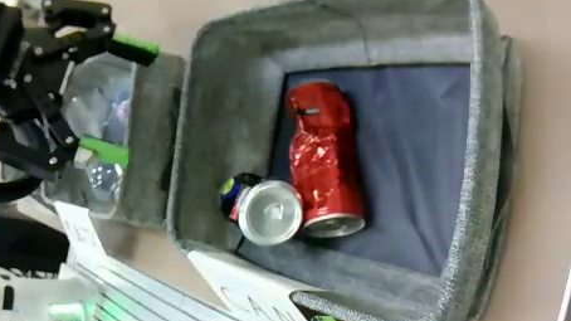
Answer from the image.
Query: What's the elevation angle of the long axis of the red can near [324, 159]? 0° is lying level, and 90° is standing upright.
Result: 3 deg
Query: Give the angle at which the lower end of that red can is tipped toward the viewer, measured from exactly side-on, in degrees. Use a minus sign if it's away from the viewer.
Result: 19
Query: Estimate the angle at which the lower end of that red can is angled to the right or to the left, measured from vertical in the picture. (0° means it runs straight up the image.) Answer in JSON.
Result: {"direction": "right", "degrees": 8}
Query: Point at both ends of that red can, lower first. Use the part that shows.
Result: [333, 237] and [312, 82]
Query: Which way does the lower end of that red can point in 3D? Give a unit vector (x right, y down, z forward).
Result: [0.10, 0.94, -0.33]
